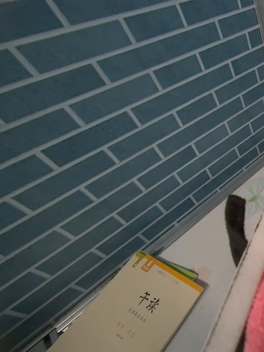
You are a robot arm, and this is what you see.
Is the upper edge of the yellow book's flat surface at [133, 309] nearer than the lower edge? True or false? false
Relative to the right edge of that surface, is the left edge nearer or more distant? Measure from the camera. more distant
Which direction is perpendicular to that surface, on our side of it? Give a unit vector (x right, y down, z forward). x=-0.50, y=-0.65, z=-0.58
